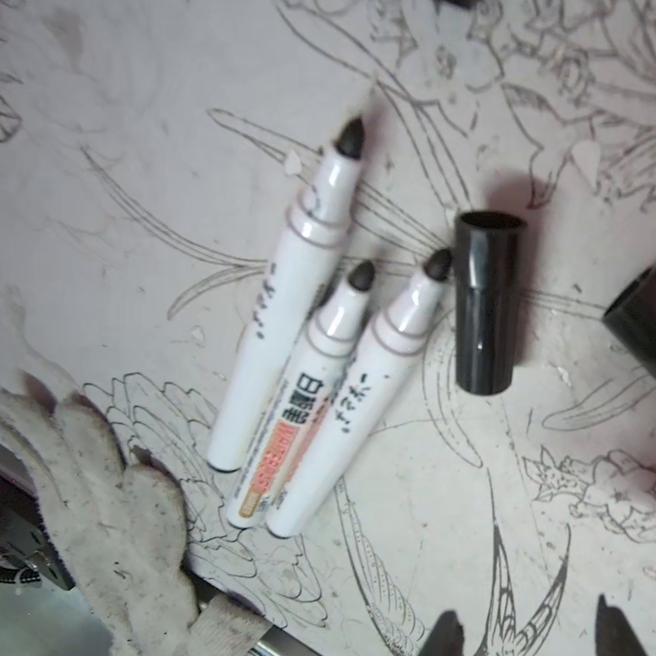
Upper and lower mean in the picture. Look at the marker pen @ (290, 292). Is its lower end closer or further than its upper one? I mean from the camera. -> further
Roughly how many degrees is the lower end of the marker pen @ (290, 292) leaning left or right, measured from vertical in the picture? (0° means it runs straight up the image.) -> left by 23 degrees
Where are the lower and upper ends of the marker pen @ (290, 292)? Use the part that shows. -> (214, 469) and (363, 121)
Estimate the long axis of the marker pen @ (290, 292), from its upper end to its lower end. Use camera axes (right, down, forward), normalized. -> x=-0.34, y=0.64, z=0.69
